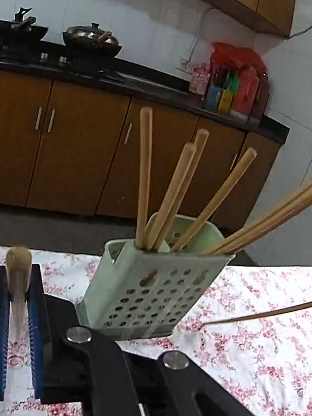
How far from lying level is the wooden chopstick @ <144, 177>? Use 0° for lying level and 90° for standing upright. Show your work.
Ends: lower <138, 249>; upper <146, 106>
Axis, upper to lower (right, down, forward): (-0.09, 0.76, 0.65)
Up: (0.39, -0.83, -0.40)
Result: 67 deg
